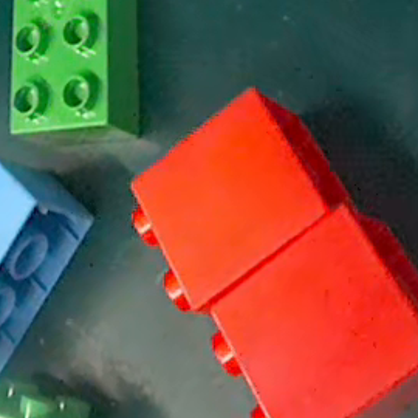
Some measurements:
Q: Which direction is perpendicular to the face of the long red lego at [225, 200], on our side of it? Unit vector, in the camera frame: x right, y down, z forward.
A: x=-0.38, y=-0.13, z=-0.91
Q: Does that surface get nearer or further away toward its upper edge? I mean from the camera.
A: further away
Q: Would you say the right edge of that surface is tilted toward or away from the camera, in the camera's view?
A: toward the camera
